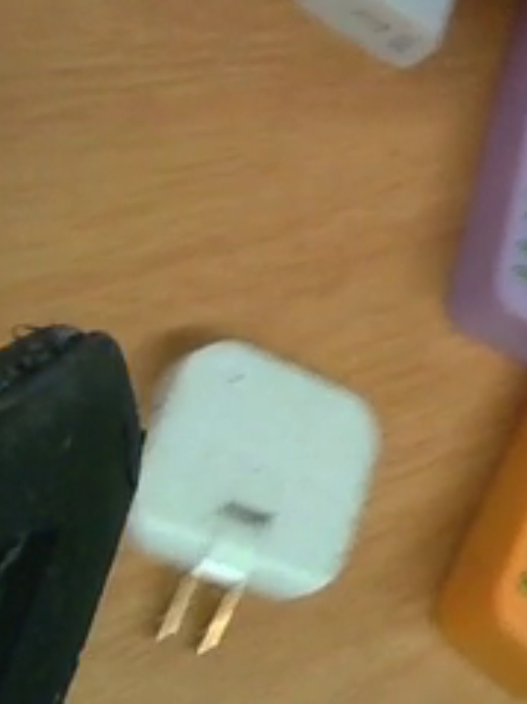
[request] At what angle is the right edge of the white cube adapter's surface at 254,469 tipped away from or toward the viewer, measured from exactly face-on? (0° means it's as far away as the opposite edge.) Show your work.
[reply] Normal (right, down, forward): (0.43, -0.21, -0.88)
Result: away from the viewer by 26 deg
